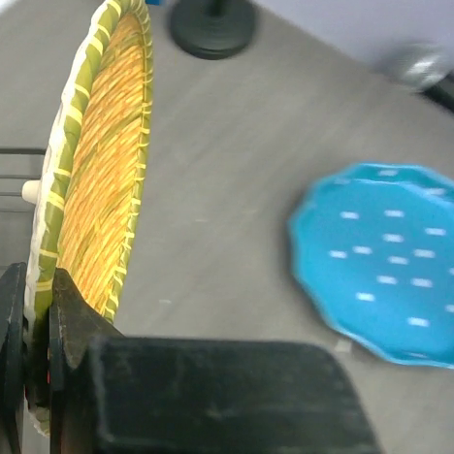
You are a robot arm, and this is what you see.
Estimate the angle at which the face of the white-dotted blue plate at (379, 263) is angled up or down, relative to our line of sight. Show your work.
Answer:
Normal (right, down, forward): (0.29, -0.32, -0.90)
Result: up by 18 degrees
